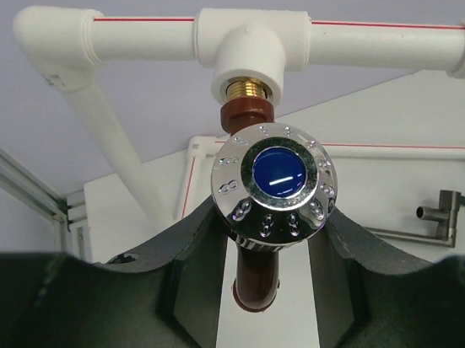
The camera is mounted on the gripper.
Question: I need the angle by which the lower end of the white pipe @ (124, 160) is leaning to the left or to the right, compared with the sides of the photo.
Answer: 31° right

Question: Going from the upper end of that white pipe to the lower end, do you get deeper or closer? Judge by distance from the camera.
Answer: deeper

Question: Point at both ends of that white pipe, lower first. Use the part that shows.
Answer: (166, 228) and (79, 85)

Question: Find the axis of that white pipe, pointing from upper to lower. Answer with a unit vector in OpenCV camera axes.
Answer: [0.07, 0.52, 0.85]

